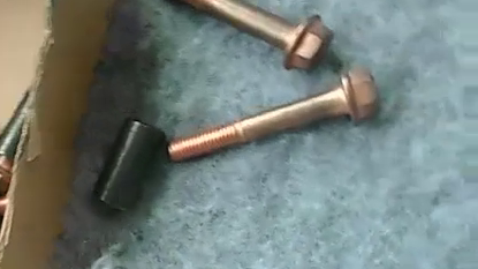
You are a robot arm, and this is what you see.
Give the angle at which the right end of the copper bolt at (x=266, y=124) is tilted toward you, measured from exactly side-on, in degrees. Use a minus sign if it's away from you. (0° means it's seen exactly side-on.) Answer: 8
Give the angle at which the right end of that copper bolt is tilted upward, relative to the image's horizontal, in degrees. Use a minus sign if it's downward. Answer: 18
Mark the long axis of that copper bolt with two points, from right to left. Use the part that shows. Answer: (x=376, y=89) and (x=169, y=155)
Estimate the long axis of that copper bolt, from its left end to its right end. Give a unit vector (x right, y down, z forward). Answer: [0.94, -0.29, -0.18]
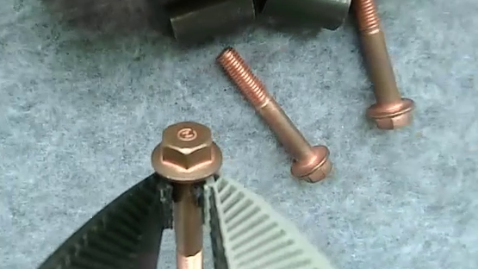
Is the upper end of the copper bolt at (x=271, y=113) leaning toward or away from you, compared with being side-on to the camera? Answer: Toward me
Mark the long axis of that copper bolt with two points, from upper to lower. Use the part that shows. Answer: (x=223, y=51) and (x=322, y=179)
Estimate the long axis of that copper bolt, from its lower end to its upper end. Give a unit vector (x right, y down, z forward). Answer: [-0.60, -0.75, -0.28]
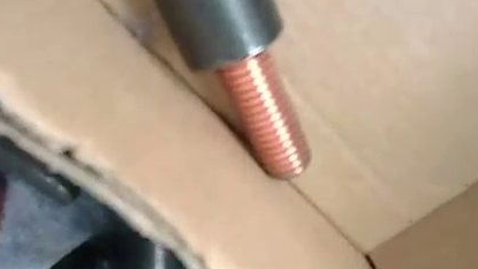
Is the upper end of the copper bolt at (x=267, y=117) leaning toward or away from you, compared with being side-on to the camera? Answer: Toward me
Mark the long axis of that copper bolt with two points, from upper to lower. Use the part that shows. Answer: (x=241, y=58) and (x=293, y=177)
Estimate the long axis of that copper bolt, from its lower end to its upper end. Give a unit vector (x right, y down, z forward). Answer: [-0.38, -0.79, -0.49]
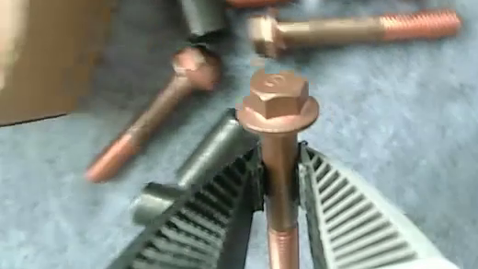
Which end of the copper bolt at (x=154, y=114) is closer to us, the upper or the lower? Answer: The upper end
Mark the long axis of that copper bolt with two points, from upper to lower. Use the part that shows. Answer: (x=211, y=52) and (x=92, y=182)
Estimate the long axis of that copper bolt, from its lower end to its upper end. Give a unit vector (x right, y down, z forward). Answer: [0.64, -0.63, -0.43]
